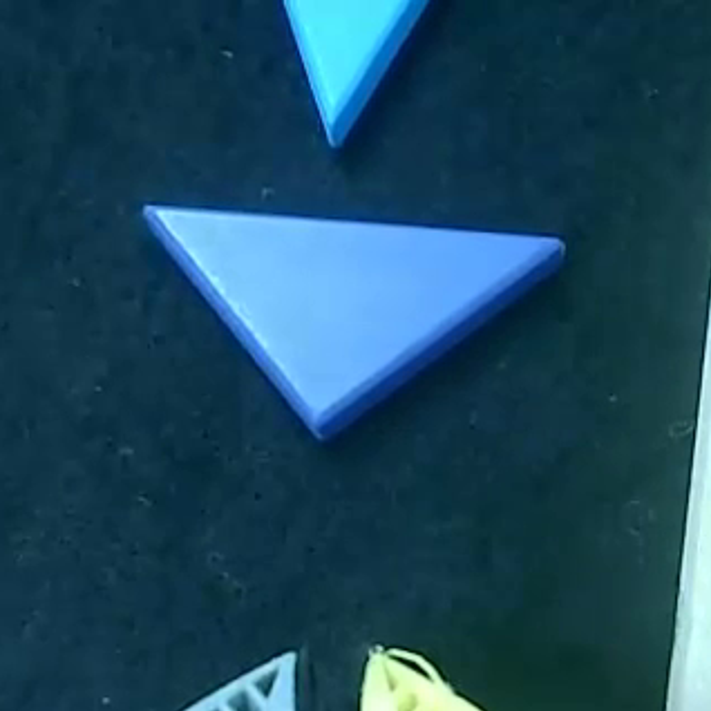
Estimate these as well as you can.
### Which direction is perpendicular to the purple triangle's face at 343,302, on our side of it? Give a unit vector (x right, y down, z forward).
[-0.09, -0.39, -0.92]

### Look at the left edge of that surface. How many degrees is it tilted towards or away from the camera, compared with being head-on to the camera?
6° away

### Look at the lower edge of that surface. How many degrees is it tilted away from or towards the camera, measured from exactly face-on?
26° towards

